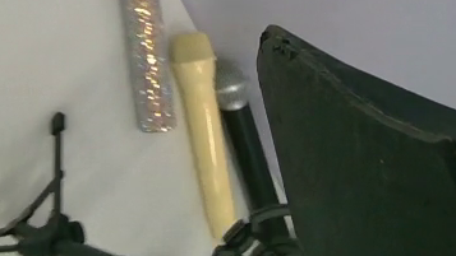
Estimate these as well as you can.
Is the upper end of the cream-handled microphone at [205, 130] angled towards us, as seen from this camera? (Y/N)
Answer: Y
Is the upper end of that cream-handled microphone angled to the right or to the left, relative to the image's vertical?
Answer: left
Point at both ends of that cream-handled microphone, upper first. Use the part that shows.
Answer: [187, 33] and [224, 239]
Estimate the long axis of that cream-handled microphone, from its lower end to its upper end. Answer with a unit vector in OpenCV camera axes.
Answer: x=-0.15, y=-0.94, z=-0.32
